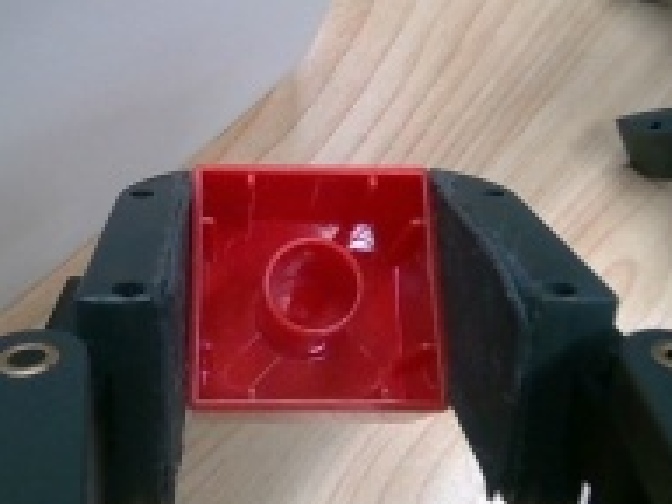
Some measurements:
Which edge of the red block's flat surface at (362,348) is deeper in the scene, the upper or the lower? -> Upper
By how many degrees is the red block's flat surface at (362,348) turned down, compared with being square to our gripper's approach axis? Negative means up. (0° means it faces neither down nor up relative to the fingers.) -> -44
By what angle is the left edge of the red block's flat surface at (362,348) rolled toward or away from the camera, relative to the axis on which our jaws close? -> 2° toward
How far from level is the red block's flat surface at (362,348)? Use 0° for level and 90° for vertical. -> 7°
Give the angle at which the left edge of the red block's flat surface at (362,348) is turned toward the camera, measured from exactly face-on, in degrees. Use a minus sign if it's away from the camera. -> 11
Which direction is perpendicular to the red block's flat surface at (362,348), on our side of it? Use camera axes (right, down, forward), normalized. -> (0.15, -0.37, -0.92)
